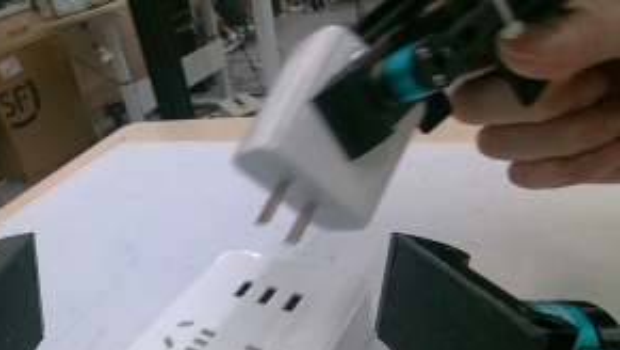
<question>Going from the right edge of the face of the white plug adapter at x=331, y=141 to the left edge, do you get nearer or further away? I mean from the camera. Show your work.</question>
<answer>Normal (right, down, forward): [0.64, -0.15, -0.75]
Result: nearer</answer>
